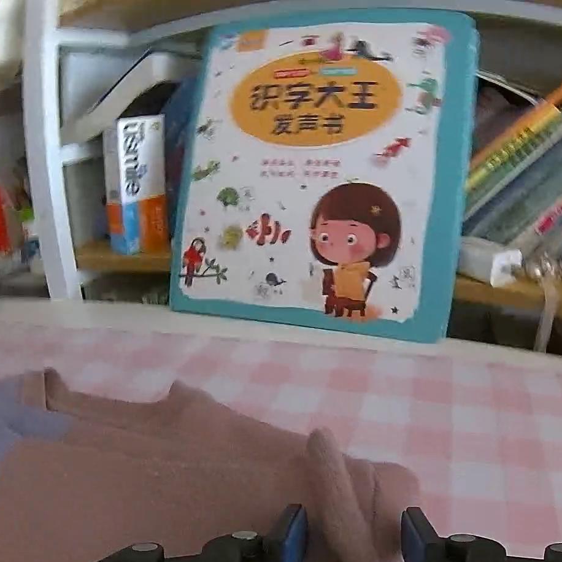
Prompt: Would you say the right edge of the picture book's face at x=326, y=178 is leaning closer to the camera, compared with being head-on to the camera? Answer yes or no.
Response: yes

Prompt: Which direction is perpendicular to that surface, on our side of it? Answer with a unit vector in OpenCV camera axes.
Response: x=-0.38, y=-0.01, z=-0.92

